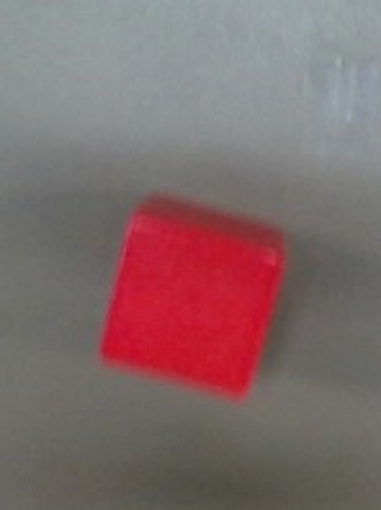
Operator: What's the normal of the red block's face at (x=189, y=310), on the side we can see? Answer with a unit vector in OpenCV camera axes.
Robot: (-0.07, 0.20, -0.98)
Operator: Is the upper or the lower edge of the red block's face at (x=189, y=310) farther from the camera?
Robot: lower
